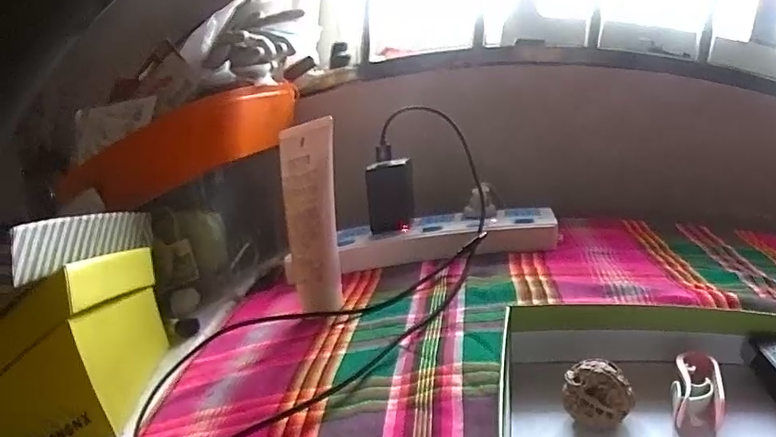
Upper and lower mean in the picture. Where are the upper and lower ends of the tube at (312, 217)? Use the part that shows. (312, 118) and (321, 316)
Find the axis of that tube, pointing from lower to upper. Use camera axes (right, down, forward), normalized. [-0.07, -0.99, -0.13]
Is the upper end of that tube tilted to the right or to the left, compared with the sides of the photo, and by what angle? Left by 3 deg.
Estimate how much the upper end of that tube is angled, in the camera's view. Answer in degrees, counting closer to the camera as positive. 6
